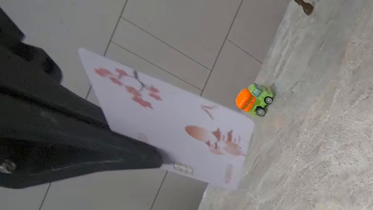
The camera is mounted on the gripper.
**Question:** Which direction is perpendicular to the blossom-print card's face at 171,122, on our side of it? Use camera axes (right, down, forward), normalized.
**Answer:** (-0.27, 0.56, -0.78)

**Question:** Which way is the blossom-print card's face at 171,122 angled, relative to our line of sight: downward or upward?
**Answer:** down

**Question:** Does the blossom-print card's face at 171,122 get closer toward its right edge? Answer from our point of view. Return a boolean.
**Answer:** true

